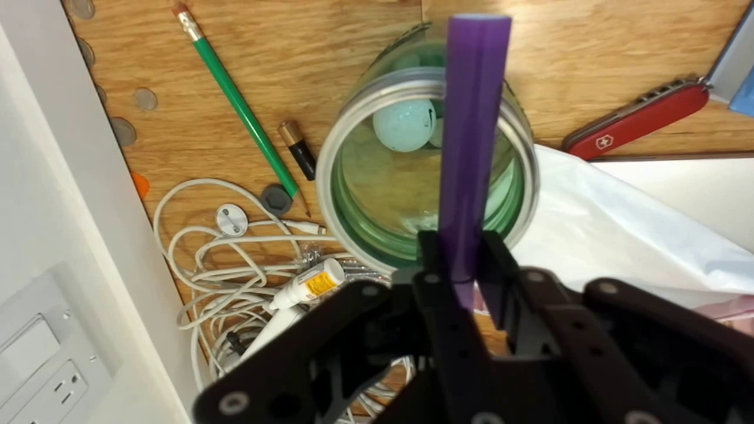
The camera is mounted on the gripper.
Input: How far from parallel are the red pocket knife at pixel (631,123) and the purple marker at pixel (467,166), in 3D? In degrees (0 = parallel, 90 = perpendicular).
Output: 60 degrees.
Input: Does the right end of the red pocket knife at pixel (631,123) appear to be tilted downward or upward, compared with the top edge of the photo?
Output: Upward.
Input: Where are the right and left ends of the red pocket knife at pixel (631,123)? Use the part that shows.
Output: (708,86) and (565,154)
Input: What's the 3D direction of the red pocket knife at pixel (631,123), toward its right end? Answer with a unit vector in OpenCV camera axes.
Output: x=0.84, y=-0.42, z=-0.35
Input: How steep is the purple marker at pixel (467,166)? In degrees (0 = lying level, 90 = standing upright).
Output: 3 degrees.
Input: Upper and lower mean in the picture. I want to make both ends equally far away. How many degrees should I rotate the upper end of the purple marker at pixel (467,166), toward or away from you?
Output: Turn it 27 degrees away from me.
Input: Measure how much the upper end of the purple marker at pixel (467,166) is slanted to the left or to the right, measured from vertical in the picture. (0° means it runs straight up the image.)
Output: 4 degrees to the right.
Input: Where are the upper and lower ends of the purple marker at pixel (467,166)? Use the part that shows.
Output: (477,14) and (457,307)
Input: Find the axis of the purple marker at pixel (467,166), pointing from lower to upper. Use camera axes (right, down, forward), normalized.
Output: x=-0.04, y=-0.87, z=-0.50
